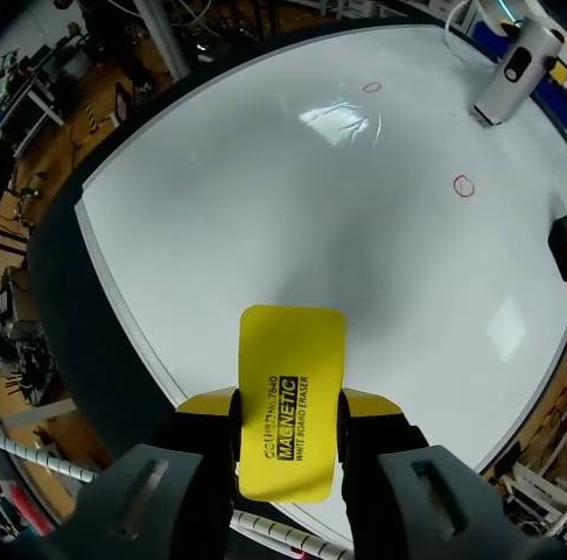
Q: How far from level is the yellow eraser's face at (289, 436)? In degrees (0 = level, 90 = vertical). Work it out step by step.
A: Normal (right, down, forward): x=-0.02, y=-0.12, z=-0.99
Up: x=-0.07, y=-0.14, z=-0.99
Result: 4 deg
